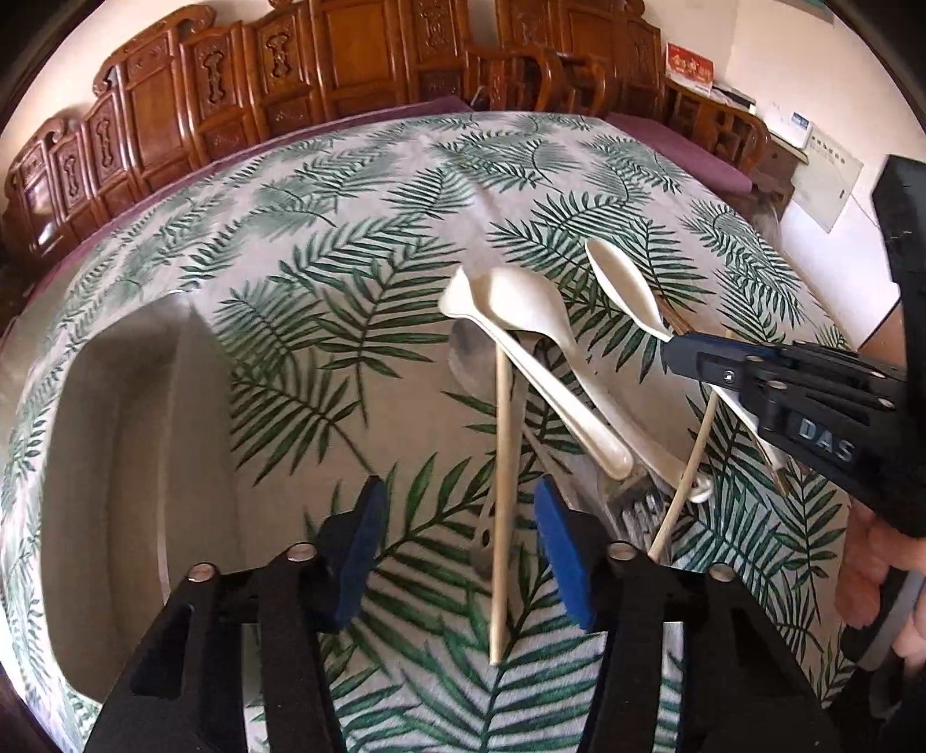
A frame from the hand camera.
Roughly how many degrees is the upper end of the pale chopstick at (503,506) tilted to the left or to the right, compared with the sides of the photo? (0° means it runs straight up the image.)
1° right

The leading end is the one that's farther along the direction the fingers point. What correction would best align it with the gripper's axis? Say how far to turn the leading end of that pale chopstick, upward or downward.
turn it 46° down

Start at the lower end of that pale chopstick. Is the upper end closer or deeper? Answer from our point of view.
deeper

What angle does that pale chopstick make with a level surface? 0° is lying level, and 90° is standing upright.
2°

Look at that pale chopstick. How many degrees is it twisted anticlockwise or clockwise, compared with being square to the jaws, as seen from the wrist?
4° clockwise

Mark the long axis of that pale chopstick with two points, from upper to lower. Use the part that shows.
(504,345) and (496,665)

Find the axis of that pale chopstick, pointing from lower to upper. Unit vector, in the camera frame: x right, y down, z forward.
(0.05, -0.85, 0.52)

